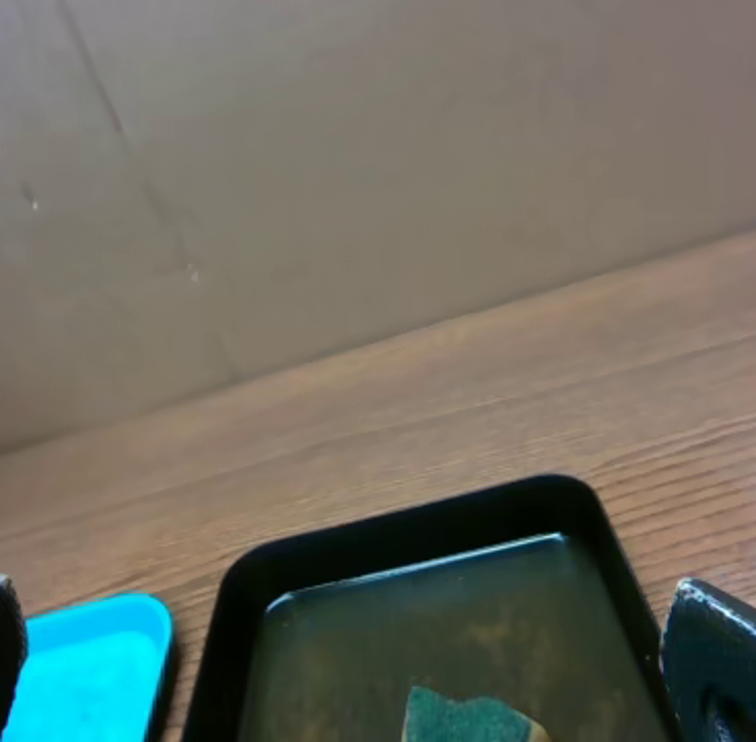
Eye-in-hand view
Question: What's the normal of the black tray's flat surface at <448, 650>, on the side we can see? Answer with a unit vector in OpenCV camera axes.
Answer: (-0.31, -0.84, -0.44)

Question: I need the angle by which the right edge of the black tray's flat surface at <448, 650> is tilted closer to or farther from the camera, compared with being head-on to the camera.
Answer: closer by 18°

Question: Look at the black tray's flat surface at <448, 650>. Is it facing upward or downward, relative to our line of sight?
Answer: up

